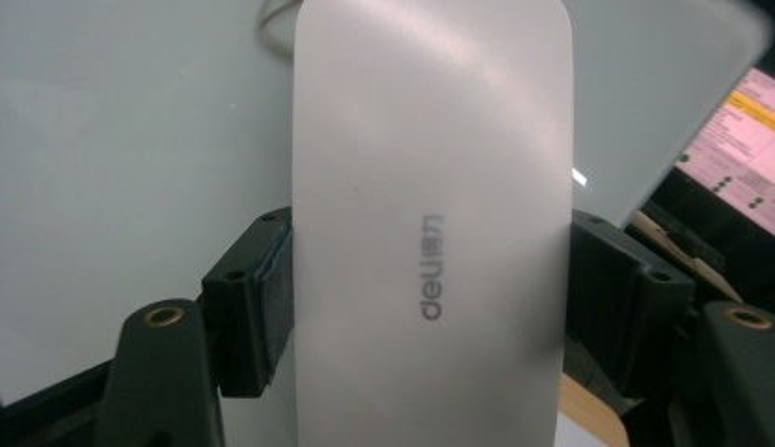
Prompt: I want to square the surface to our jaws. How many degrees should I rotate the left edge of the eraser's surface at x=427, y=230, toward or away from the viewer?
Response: Turn it away from the viewer by 1 degree

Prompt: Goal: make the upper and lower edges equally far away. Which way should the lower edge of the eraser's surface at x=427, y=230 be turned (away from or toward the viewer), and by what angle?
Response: Turn it toward the viewer by 2 degrees

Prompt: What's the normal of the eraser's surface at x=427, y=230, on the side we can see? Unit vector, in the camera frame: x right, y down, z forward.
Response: [0.00, 0.03, -1.00]

